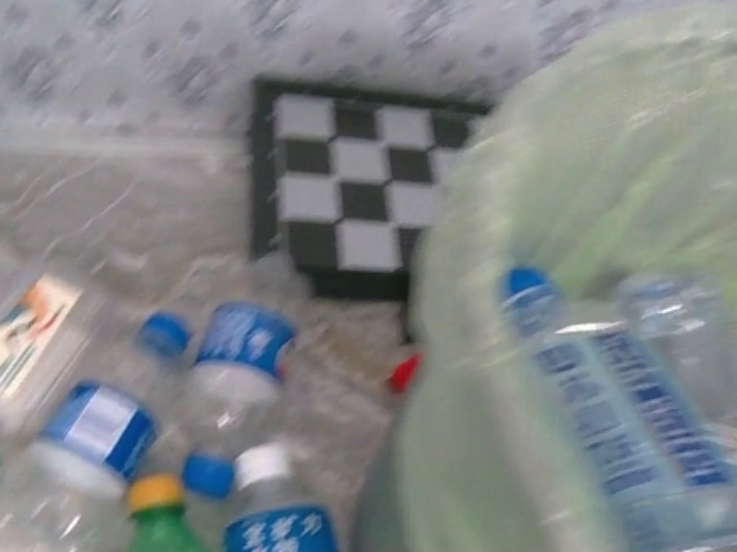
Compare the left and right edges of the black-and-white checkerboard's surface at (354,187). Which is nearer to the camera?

left

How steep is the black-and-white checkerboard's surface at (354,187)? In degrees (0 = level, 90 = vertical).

1 degree

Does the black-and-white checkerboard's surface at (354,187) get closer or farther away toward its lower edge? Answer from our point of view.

closer

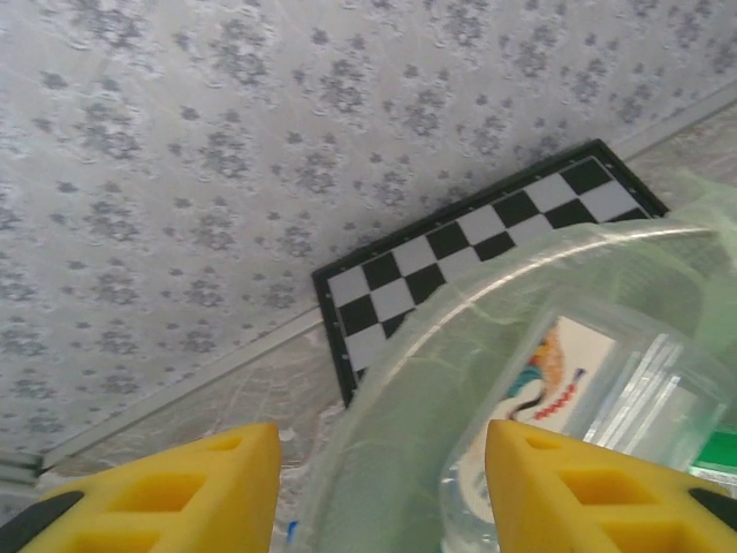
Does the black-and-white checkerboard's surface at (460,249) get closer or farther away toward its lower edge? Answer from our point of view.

closer

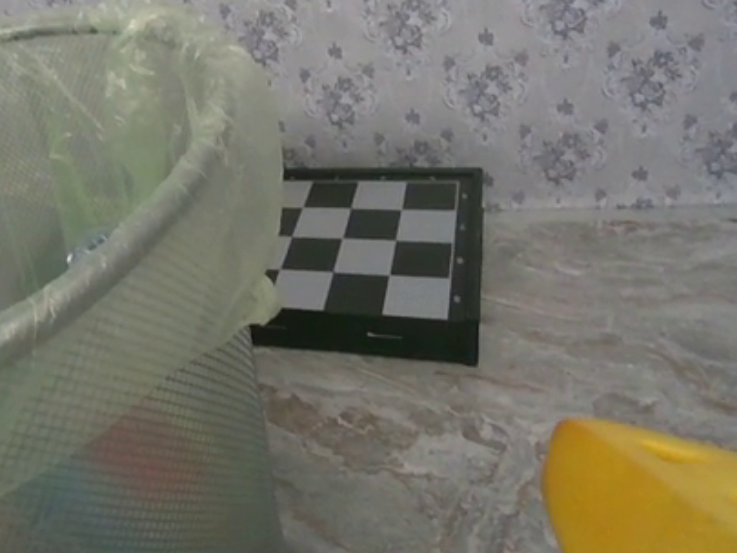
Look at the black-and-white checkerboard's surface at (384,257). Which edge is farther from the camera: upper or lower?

upper

